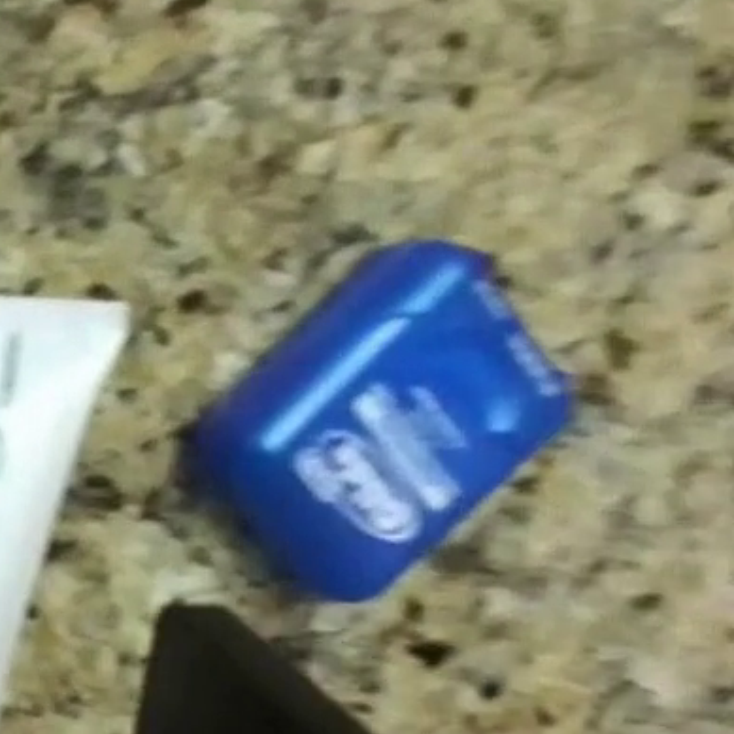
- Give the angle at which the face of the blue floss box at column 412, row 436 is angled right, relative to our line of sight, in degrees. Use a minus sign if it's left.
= 43
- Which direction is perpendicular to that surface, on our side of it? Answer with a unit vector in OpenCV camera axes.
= [0.66, 0.00, -0.75]
